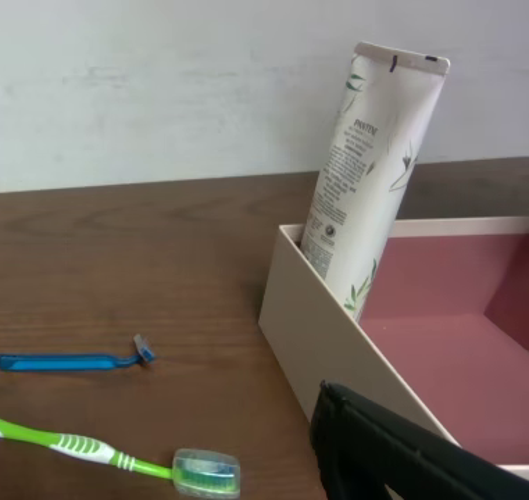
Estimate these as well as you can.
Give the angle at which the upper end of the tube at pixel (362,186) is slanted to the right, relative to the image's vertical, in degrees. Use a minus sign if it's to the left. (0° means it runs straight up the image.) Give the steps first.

Ends: upper (402,43); lower (327,312)
Result: 16

